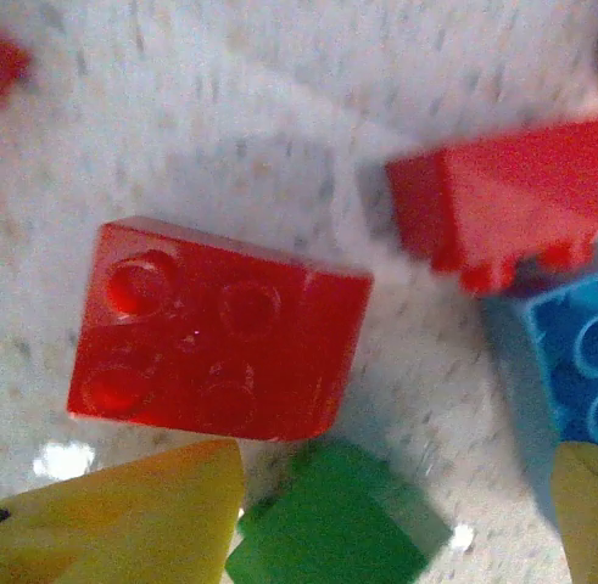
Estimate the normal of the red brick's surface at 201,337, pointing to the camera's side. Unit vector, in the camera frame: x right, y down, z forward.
x=0.06, y=0.18, z=-0.98
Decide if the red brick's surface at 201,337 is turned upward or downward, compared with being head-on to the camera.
Downward
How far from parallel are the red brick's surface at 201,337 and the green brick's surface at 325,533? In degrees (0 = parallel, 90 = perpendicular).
33°
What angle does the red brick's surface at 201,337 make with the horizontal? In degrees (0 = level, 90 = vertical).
2°
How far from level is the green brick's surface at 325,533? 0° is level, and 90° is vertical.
34°
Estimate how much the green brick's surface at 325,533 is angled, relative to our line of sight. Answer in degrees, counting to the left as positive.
13
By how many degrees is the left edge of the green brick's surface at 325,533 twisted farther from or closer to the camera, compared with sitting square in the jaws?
5° farther from the camera
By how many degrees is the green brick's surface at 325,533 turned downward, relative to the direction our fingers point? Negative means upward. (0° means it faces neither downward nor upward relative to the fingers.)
-42
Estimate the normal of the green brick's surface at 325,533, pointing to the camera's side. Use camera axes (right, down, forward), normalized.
x=-0.28, y=-0.26, z=-0.92
